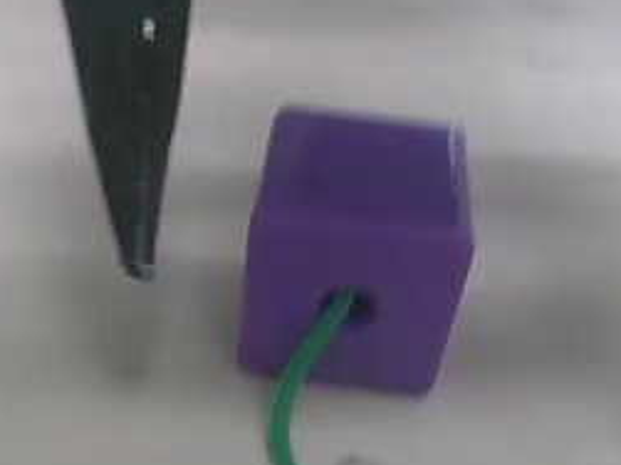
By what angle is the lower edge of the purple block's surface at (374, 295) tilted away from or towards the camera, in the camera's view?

35° away

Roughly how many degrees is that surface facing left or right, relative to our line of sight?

0°

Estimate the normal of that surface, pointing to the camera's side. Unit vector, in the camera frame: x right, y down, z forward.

(-0.05, 0.52, -0.85)

